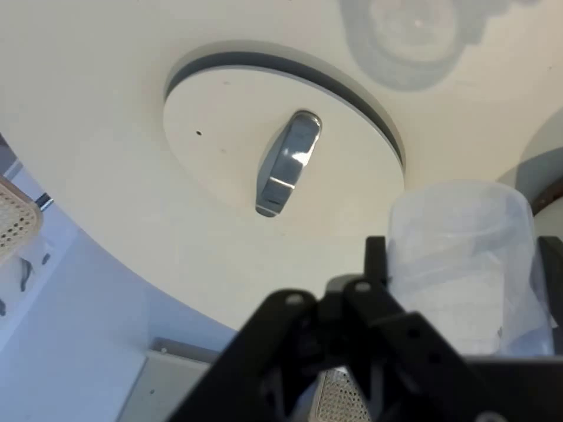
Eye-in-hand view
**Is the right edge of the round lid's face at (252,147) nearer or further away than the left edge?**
Nearer

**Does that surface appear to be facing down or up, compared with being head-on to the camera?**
Down

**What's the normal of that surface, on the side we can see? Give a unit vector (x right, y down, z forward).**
x=-0.31, y=0.82, z=-0.49

